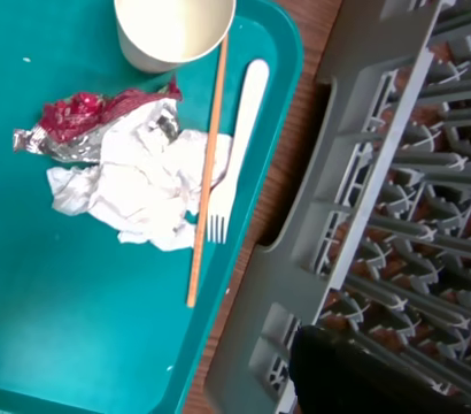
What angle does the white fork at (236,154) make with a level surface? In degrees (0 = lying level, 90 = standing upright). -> 1°
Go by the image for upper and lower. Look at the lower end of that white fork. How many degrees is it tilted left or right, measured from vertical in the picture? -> Left by 16°
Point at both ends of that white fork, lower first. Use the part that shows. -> (211,241) and (263,59)
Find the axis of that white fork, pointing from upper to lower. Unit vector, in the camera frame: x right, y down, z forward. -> [-0.27, 0.96, 0.04]
